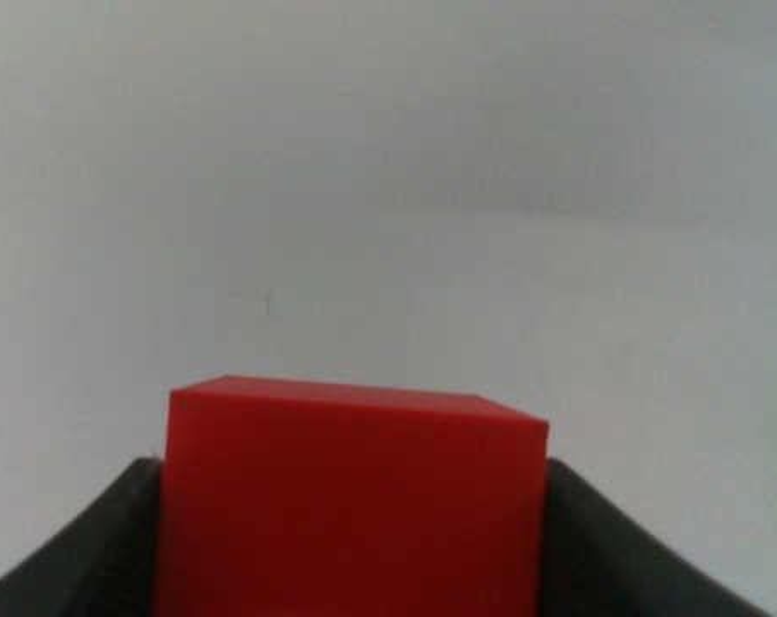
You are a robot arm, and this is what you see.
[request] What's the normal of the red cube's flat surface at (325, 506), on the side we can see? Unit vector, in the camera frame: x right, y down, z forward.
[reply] x=0.13, y=-0.05, z=-0.99
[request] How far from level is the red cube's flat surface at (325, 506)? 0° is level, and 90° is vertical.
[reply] 6°
